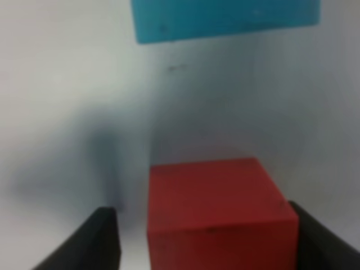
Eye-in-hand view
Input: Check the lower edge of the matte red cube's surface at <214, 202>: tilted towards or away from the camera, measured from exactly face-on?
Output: towards
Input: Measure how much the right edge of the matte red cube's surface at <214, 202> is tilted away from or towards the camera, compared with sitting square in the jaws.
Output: 5 degrees towards
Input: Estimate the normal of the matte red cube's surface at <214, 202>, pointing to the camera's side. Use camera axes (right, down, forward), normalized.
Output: (-0.06, -0.94, -0.33)
